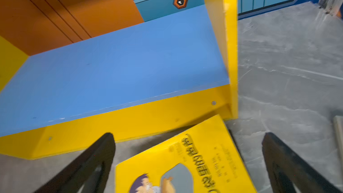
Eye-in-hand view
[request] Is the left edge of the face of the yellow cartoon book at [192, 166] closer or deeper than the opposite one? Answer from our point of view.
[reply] Deeper
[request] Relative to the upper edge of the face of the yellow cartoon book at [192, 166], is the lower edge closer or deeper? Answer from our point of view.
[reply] Closer
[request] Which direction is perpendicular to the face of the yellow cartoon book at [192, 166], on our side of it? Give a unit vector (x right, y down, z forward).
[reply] x=-0.36, y=-0.47, z=-0.81
